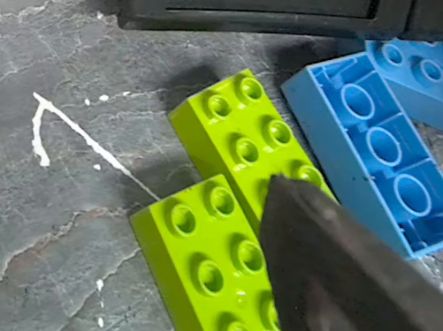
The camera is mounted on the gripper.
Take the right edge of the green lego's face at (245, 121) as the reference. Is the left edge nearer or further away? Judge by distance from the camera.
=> nearer
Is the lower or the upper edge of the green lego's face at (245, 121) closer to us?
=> the lower edge
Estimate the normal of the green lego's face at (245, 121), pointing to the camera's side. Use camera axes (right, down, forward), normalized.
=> [0.45, -0.34, -0.82]
